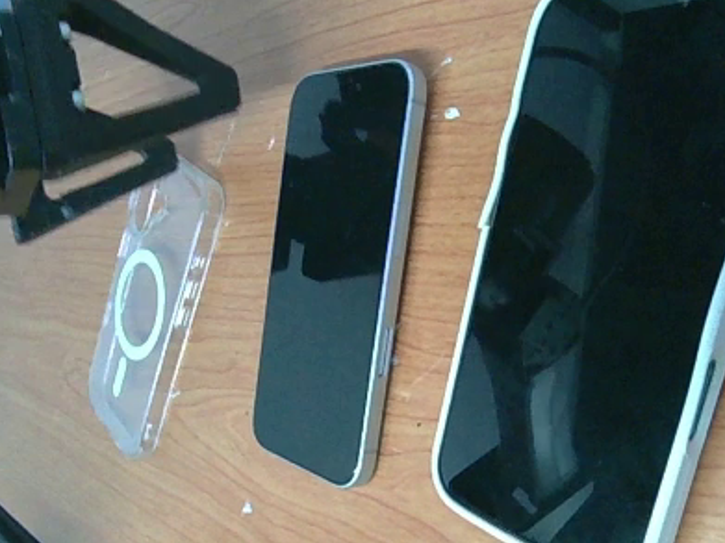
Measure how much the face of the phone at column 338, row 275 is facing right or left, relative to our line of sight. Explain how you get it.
Normal (right, down, forward): x=-0.77, y=-0.10, z=-0.64
Result: 52° left.
